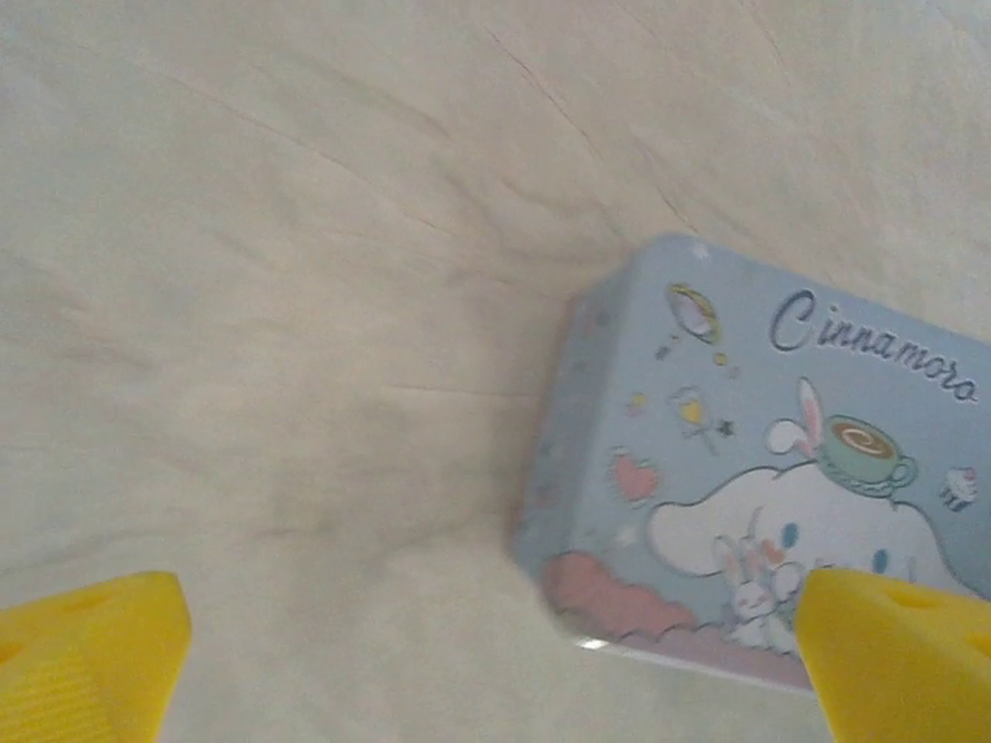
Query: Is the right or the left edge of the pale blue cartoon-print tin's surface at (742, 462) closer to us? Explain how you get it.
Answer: Normal (right, down, forward): (0.20, -0.07, -0.98)
Result: the left edge
